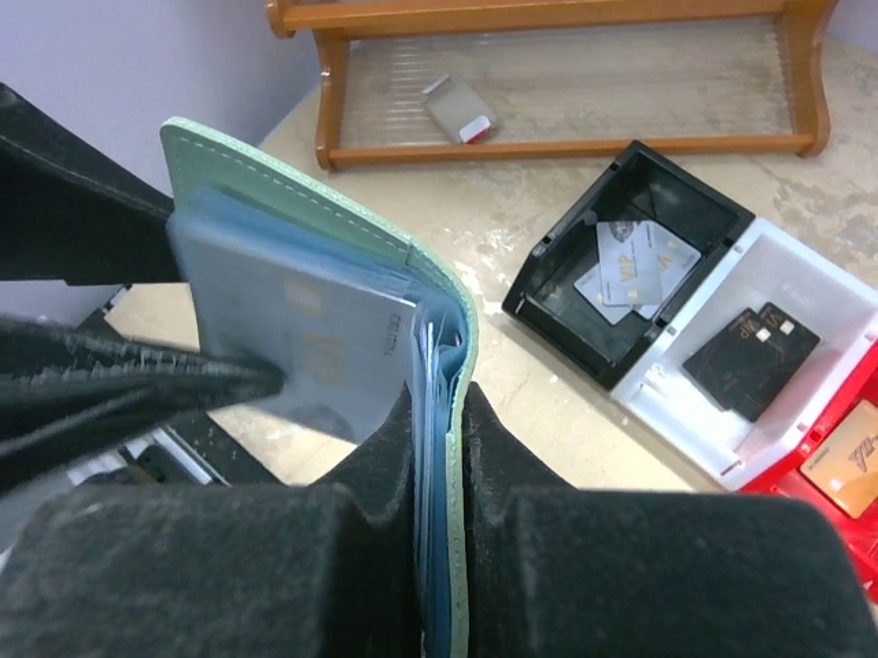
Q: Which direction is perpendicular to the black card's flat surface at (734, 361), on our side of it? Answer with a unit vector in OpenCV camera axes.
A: (-0.10, -0.29, -0.95)
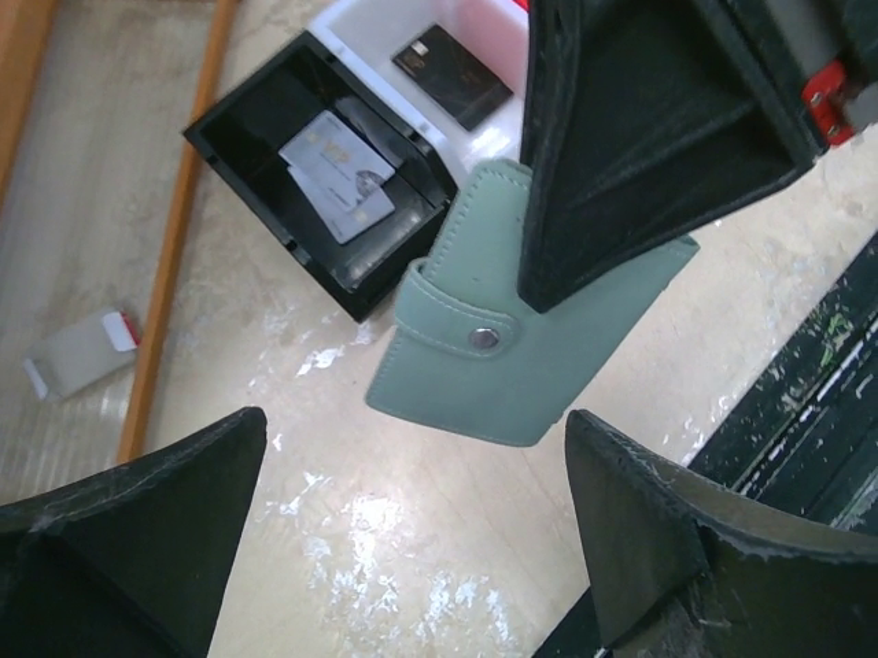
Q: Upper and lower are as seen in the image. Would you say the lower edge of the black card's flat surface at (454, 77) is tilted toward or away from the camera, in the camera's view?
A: Toward
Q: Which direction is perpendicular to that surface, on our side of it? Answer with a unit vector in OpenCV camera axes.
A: (-0.08, -0.19, -0.98)
